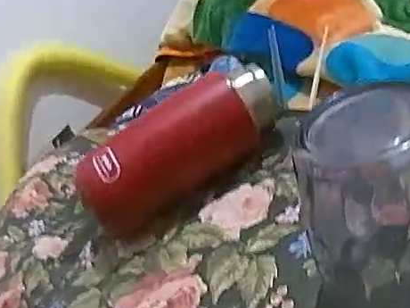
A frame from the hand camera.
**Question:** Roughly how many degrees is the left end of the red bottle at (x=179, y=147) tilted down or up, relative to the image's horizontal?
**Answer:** 35 degrees down

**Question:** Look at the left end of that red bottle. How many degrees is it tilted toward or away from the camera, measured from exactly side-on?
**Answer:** 4 degrees toward the camera

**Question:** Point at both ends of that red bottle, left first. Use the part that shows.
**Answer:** (x=91, y=214) and (x=273, y=86)

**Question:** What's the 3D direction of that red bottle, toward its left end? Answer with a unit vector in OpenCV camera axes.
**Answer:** [-0.83, 0.55, -0.10]

